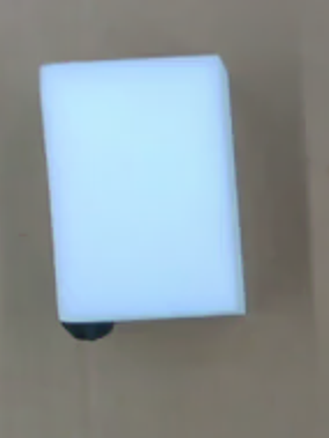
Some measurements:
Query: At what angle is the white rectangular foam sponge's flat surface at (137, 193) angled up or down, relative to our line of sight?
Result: 8 deg up
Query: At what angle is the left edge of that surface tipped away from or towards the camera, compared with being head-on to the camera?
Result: 8 deg away from the camera
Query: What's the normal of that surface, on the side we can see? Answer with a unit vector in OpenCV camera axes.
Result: (-0.12, -0.11, -0.99)
